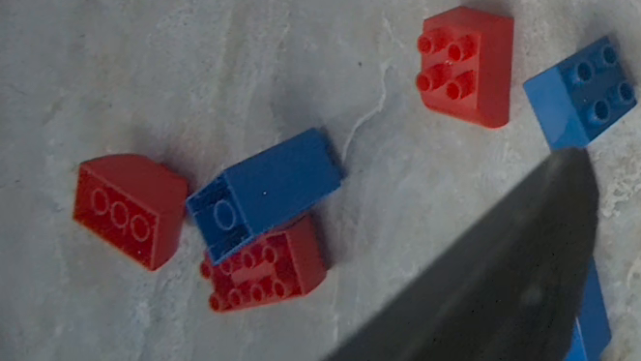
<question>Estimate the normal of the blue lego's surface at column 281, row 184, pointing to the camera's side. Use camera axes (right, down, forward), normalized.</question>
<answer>x=0.42, y=-0.27, z=-0.86</answer>
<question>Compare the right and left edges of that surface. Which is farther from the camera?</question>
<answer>right</answer>
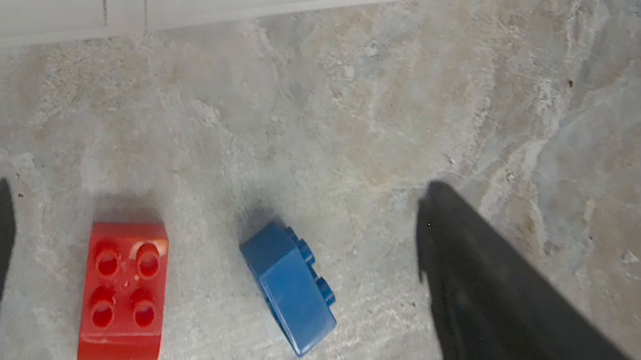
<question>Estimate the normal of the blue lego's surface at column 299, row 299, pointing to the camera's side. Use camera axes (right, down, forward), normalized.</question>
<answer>x=0.37, y=0.17, z=-0.91</answer>
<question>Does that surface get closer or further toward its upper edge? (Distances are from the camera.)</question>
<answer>closer</answer>
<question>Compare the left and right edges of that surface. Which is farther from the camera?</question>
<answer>right</answer>
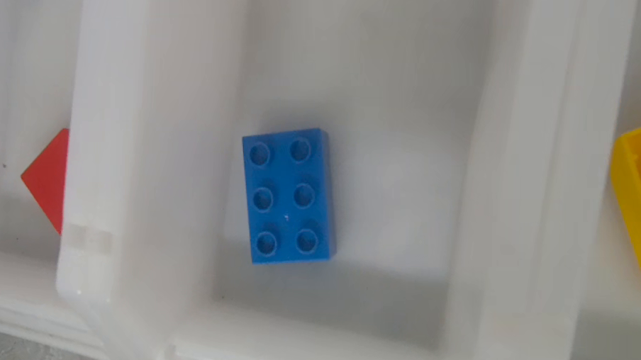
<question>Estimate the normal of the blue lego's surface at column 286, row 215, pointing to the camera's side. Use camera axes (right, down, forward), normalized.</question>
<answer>x=-0.17, y=-0.02, z=-0.99</answer>
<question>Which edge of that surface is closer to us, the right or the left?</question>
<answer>right</answer>
